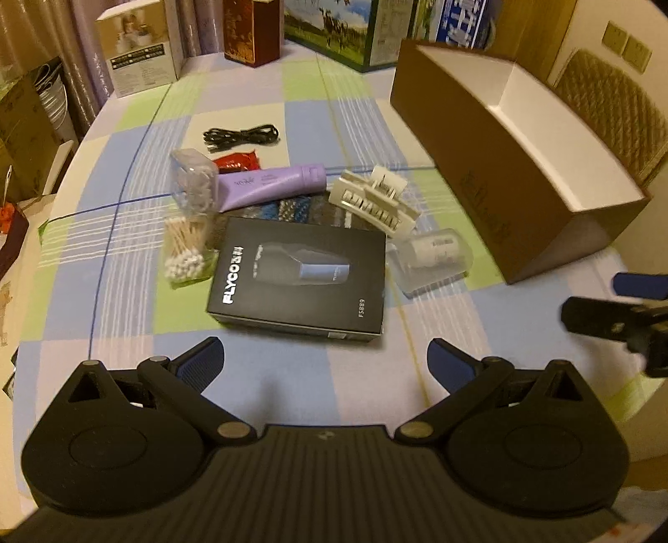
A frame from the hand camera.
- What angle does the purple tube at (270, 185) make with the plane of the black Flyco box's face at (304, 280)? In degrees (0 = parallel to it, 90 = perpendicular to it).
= 2 degrees
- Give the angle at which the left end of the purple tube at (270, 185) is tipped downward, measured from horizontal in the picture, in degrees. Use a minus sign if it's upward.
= 10
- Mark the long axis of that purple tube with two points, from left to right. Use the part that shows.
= (215, 196) and (326, 176)
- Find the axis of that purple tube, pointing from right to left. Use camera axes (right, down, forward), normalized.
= [-0.99, 0.16, -0.06]
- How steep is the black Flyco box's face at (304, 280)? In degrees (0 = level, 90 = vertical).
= 12 degrees
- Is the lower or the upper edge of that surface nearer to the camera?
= lower
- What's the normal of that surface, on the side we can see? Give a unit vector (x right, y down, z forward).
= [0.05, -0.31, -0.95]
